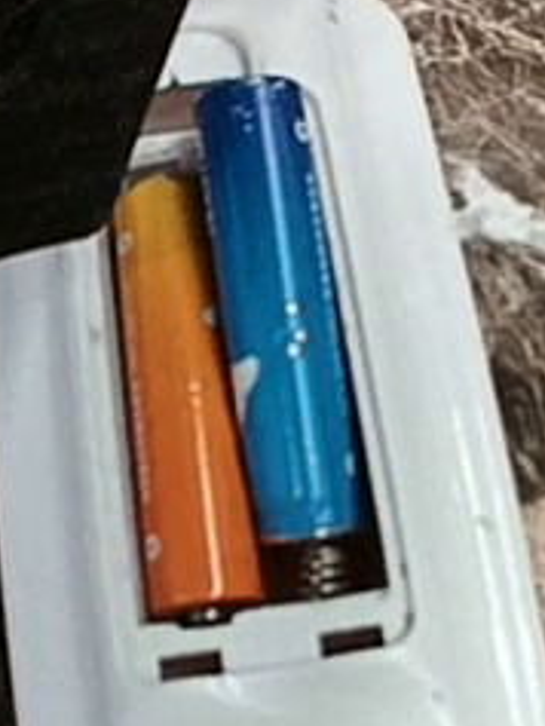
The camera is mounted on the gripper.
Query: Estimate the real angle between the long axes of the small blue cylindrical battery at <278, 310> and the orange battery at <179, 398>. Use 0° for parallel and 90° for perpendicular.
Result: 9°.
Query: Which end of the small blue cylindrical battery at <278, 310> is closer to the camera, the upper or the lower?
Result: The lower end.
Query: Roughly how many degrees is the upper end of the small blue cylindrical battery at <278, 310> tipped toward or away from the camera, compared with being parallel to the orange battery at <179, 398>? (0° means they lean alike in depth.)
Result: 8° toward the camera.
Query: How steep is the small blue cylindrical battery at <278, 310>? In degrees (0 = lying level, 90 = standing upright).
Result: 11°.
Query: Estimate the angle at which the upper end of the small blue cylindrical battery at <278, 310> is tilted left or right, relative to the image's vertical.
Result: 7° left.
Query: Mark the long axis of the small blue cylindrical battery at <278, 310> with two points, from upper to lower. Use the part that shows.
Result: <248, 77> and <308, 542>
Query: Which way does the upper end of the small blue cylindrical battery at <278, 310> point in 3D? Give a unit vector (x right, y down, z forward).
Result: (-0.13, -0.97, 0.23)
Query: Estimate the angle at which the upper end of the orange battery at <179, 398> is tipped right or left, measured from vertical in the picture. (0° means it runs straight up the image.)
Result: 7° left.
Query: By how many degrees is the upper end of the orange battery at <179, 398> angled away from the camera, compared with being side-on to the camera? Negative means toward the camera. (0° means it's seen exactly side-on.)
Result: 21
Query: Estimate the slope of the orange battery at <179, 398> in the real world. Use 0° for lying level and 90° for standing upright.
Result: 3°.
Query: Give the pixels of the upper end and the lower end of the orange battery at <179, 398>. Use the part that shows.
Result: <153, 176> and <208, 620>
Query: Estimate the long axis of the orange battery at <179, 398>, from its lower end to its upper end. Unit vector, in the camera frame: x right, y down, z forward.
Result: (-0.14, -0.92, 0.37)
